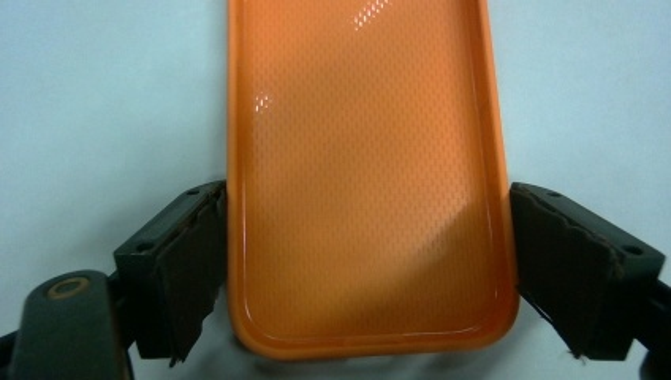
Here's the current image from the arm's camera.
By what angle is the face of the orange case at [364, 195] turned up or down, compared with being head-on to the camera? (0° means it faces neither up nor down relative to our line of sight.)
Up by 7°.
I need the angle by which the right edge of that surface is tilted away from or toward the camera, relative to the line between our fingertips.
Toward by 1°.
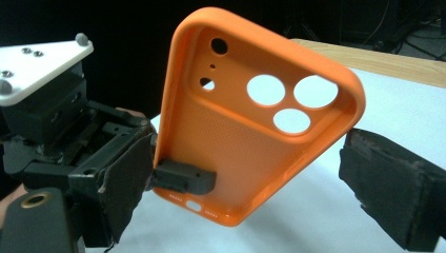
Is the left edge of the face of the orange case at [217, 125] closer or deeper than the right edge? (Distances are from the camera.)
Deeper.
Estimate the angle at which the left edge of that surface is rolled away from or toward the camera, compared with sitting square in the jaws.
Away by 17°.
